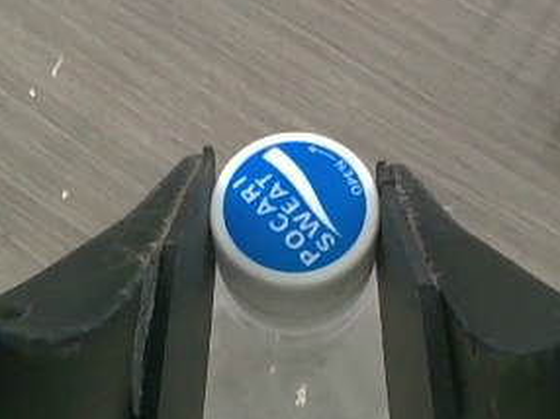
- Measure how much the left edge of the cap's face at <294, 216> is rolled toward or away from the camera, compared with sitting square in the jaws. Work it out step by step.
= Normal (right, down, forward): (0.03, -0.42, -0.91)
Line between the fingertips: (1.00, 0.01, -0.04)
Result: toward the camera by 3 degrees
